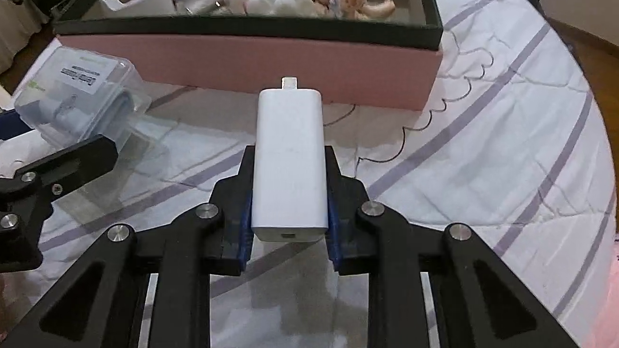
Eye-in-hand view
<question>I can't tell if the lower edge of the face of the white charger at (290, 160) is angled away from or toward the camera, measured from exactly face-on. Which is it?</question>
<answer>Toward the camera</answer>
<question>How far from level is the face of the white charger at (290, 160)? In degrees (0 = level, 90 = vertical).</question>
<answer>5°</answer>
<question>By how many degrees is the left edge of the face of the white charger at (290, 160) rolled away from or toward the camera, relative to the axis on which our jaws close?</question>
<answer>3° away from the camera</answer>
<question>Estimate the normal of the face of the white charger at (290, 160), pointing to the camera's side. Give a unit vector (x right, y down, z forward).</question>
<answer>x=0.02, y=-0.39, z=-0.92</answer>
